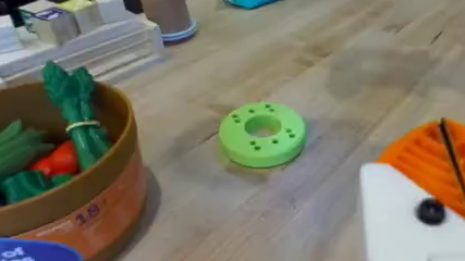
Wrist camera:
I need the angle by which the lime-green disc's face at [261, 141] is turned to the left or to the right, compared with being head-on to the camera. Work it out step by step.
Normal (right, down, forward): (-0.11, -0.76, -0.65)
Result: 6° left
